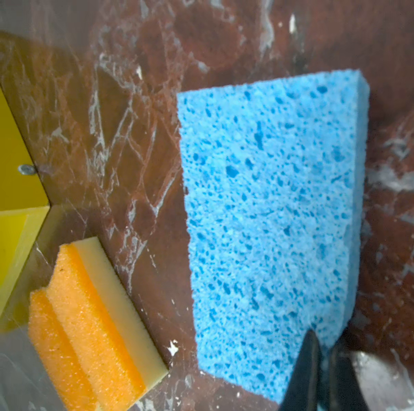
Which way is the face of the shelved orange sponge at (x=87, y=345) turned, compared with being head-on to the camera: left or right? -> left
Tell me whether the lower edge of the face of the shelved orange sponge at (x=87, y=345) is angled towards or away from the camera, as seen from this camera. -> away from the camera
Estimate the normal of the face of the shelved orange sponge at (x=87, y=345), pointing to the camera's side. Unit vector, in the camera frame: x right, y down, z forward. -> (-0.78, 0.16, -0.61)
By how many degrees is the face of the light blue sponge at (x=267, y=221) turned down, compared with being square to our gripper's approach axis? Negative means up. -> -17
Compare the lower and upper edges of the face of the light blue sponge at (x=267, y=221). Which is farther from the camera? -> the lower edge
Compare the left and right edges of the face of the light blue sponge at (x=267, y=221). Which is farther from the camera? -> the left edge
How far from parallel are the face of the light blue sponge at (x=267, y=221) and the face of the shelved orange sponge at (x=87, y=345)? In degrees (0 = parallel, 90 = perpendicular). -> 3 degrees
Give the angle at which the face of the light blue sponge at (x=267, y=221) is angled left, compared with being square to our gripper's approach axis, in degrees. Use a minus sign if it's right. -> 24
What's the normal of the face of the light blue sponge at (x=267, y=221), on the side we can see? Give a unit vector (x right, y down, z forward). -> (-0.74, 0.15, -0.65)
